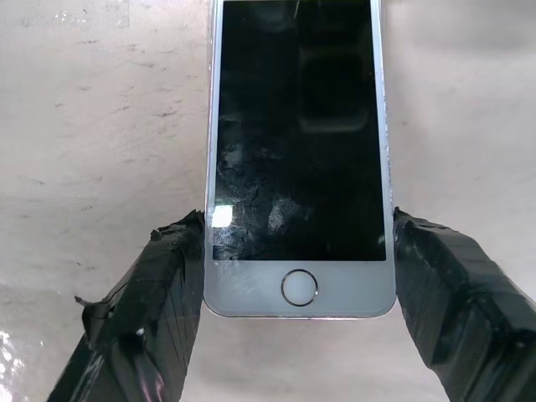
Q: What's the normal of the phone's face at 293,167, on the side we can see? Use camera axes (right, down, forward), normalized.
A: x=-0.04, y=-0.13, z=-0.99
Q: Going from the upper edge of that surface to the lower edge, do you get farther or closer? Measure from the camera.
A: Closer.
